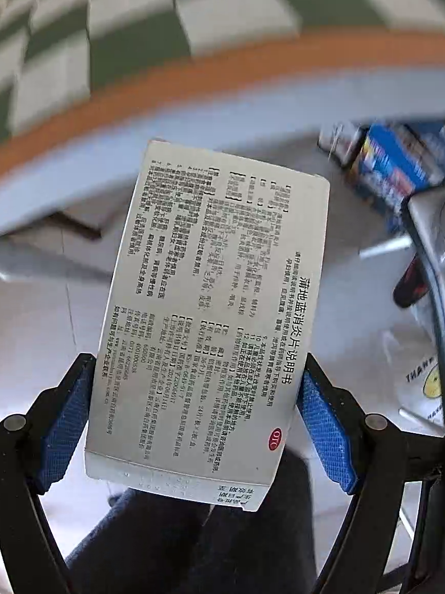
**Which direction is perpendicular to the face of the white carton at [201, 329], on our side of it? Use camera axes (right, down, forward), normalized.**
(0.11, -0.07, -0.99)

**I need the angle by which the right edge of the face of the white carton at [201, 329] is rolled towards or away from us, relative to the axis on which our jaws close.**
away from us by 1°

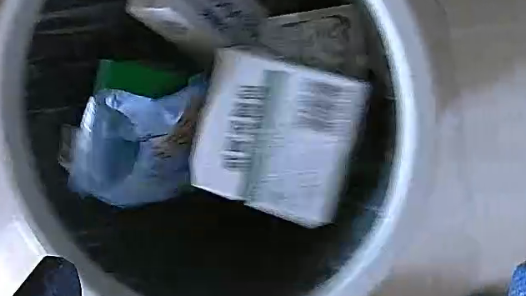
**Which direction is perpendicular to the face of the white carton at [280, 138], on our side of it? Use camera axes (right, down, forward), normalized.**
(-0.23, 0.12, -0.97)

